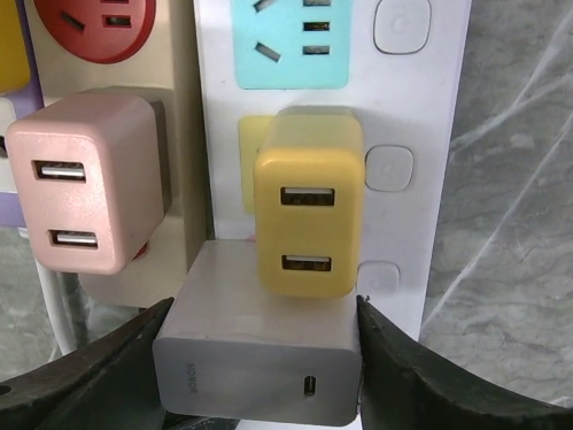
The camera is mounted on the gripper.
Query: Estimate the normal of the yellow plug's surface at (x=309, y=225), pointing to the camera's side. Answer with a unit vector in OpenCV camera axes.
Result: x=-0.14, y=0.39, z=-0.91
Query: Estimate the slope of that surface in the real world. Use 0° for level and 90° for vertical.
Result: 3°
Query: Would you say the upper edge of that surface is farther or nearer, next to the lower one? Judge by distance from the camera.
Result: nearer
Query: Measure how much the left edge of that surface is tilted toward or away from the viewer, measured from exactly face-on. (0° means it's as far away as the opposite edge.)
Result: away from the viewer by 6°
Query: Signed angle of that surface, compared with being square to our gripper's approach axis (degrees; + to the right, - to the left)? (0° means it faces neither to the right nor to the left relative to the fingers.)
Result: -9
